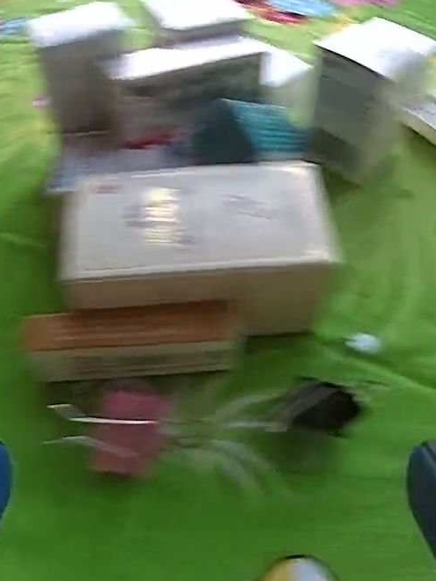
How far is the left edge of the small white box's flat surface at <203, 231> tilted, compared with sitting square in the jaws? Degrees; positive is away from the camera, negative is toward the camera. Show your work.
Normal (right, down, forward): [0.00, -0.52, -0.85]
Line between the fingertips: [1.00, 0.00, 0.02]
Result: 1
